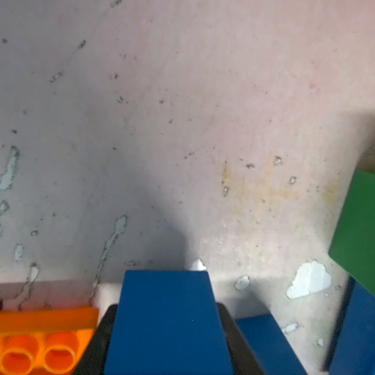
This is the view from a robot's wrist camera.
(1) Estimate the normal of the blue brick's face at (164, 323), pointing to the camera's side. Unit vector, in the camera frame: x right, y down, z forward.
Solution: x=0.04, y=-0.96, z=-0.29
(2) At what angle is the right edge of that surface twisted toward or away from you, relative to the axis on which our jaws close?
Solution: 1° away from me.
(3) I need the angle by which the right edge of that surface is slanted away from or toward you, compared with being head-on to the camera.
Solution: 1° away from me.
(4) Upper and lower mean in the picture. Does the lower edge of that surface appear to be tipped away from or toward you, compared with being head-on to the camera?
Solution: Toward me.
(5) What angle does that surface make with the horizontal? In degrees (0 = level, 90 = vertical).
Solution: 86°.
